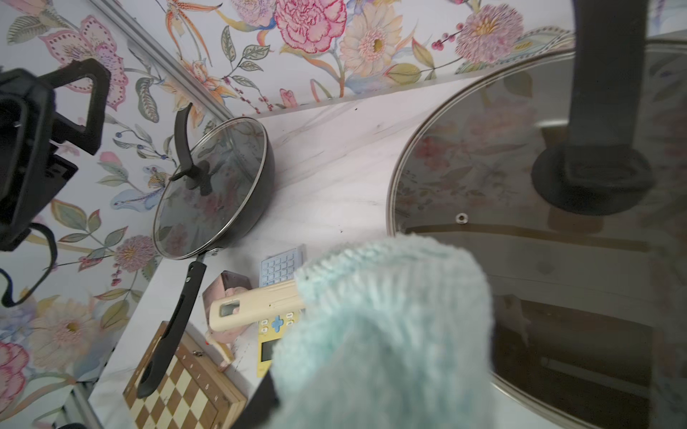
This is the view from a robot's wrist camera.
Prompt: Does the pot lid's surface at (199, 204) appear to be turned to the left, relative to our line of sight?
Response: Yes

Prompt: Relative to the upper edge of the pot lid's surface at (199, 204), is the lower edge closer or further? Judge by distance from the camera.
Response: Closer

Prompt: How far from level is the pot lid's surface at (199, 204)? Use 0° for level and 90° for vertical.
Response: 5°

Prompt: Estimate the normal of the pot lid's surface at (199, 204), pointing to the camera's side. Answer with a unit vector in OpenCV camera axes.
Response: [-0.35, -0.46, -0.82]

